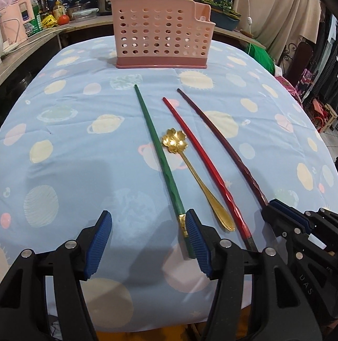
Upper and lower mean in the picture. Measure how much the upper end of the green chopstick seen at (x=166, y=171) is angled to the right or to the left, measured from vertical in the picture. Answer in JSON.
{"direction": "left", "degrees": 18}
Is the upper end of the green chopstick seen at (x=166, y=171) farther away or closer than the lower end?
farther away
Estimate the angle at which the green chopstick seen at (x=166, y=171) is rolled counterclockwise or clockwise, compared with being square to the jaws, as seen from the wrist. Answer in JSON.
{"direction": "CCW", "degrees": 18}
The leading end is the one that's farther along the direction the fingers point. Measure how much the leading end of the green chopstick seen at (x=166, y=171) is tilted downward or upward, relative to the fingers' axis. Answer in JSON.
{"direction": "up", "degrees": 46}
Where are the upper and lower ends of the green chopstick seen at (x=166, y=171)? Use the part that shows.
(x=135, y=84) and (x=193, y=258)
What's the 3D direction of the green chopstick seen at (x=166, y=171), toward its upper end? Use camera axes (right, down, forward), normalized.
x=-0.29, y=-0.86, z=0.42
